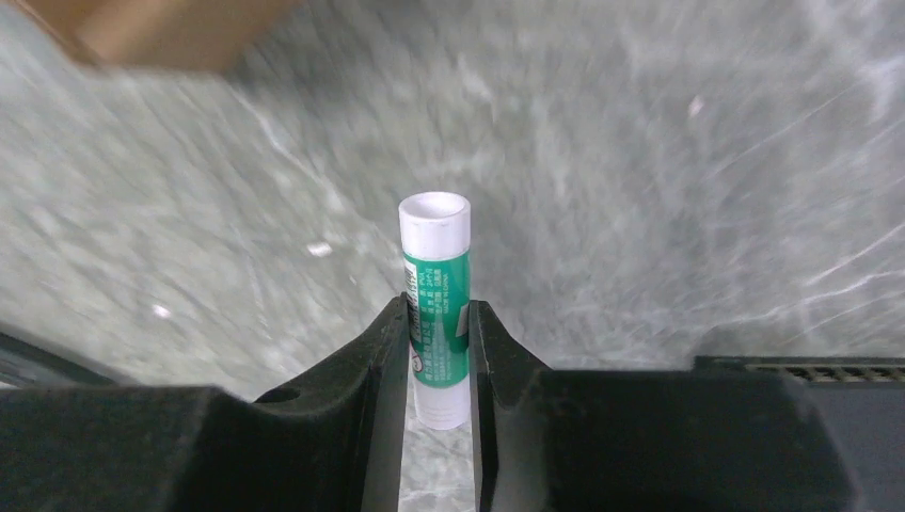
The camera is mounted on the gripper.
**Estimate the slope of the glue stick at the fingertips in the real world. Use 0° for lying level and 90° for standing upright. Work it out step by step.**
Ends: upper 434,192; lower 443,429
Axis, lower to upper (right, down, forward): [-0.02, -0.88, -0.47]
Up: [0.09, 0.35, -0.93]
Result: 8 deg

